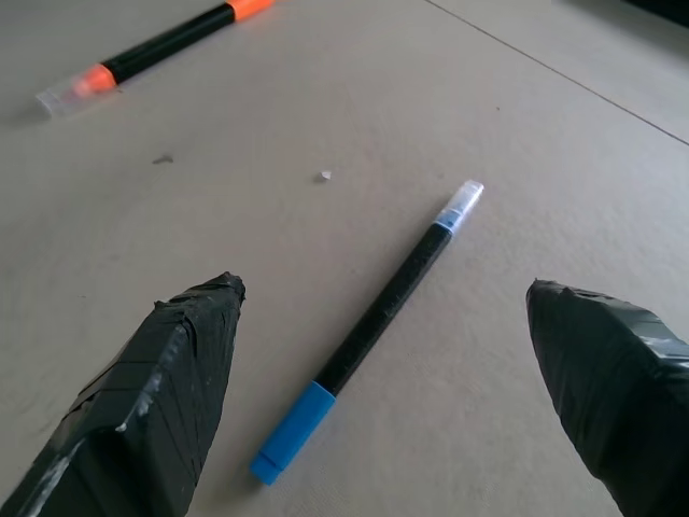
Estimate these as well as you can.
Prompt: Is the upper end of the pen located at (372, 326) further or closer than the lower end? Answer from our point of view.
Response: further

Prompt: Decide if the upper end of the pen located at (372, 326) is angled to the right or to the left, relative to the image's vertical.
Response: right

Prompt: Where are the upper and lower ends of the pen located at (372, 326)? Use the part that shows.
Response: (478, 182) and (258, 478)

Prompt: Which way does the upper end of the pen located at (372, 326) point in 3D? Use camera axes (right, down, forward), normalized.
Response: x=0.58, y=-0.67, z=0.46

